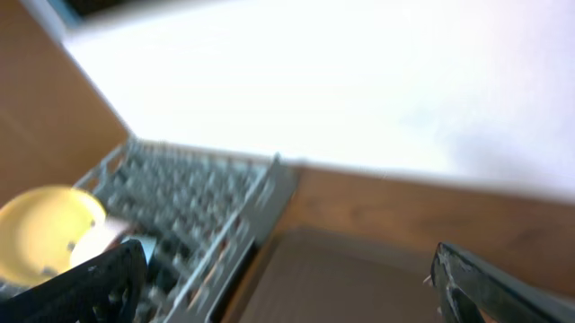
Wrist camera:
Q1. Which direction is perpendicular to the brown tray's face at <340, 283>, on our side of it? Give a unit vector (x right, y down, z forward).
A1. (-0.29, -0.71, -0.64)

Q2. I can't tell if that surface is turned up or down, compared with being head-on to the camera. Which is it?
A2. Up

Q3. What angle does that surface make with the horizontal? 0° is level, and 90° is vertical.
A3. 1 degree

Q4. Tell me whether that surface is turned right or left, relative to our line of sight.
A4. Left

